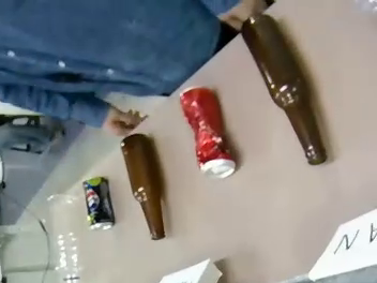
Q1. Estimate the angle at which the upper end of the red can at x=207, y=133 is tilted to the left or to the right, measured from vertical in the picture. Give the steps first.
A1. Ends: upper x=196, y=87; lower x=217, y=179
Result: 13° to the left.

